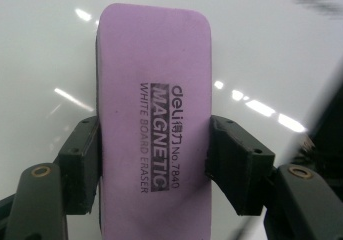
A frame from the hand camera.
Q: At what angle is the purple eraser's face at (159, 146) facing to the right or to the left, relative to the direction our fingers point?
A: 8 deg to the right
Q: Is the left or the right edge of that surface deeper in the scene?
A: the right edge
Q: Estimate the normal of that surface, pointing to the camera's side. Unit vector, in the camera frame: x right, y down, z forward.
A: x=0.30, y=0.06, z=-0.95
